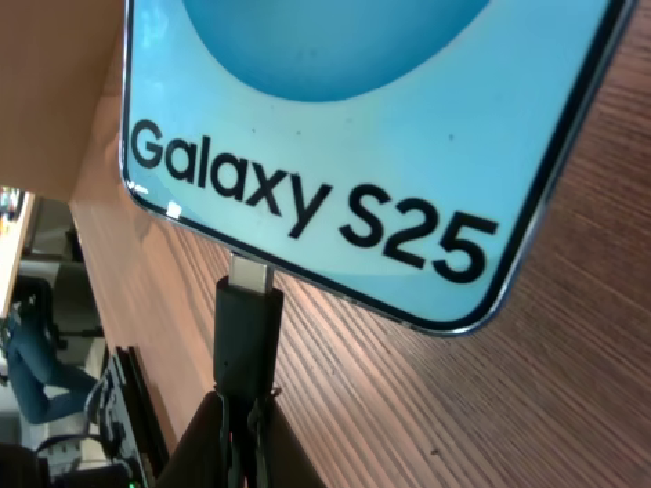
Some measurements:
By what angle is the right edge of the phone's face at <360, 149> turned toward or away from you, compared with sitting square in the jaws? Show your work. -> Normal (right, down, forward): (-0.44, 0.21, -0.87)
Line between the fingertips: (0.98, 0.01, 0.18)
Result: 36° toward
